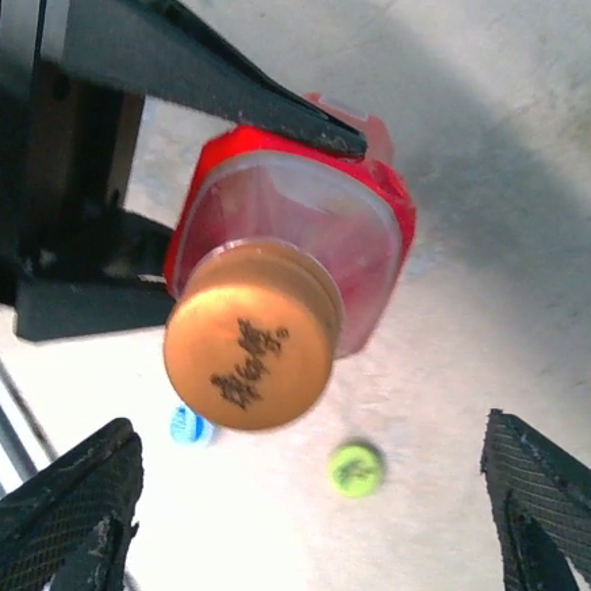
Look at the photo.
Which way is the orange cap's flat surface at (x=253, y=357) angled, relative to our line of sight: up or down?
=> down
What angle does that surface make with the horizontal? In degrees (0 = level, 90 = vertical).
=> 32°
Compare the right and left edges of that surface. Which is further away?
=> left
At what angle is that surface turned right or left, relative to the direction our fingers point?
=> left by 3°
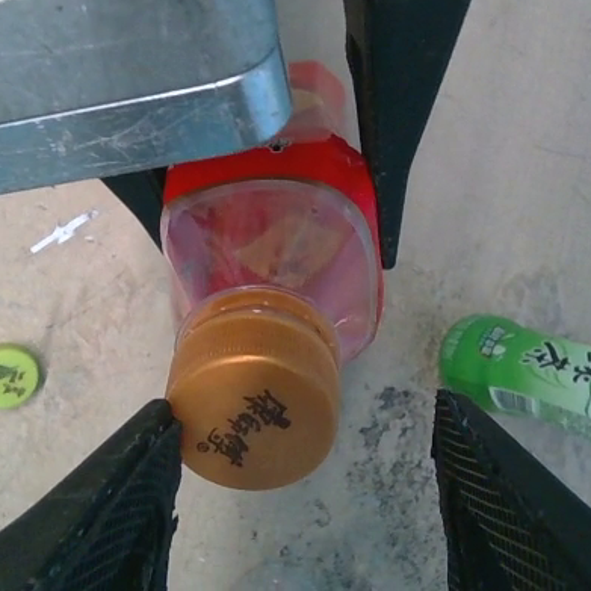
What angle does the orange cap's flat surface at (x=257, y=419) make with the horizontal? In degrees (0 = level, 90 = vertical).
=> 32°
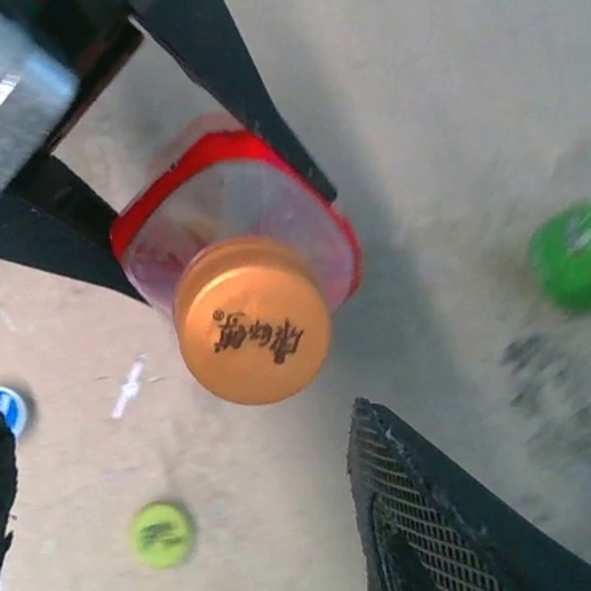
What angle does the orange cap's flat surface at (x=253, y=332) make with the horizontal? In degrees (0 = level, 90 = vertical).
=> 31°
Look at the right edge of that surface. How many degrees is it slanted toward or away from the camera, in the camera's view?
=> away by 7°
